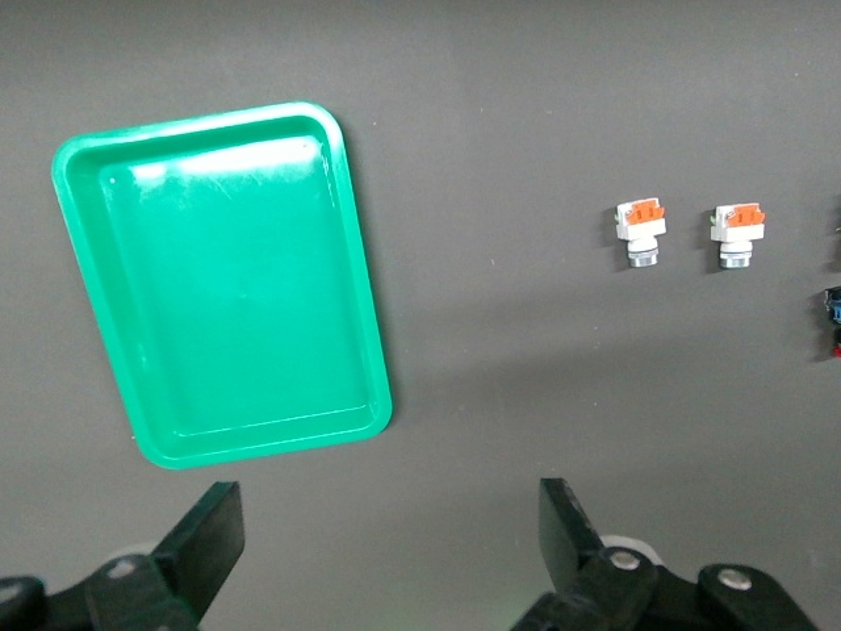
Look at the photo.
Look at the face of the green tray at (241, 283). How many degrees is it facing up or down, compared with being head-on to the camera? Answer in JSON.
{"direction": "down", "degrees": 10}
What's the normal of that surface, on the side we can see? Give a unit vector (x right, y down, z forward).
[0.04, 0.22, -0.97]
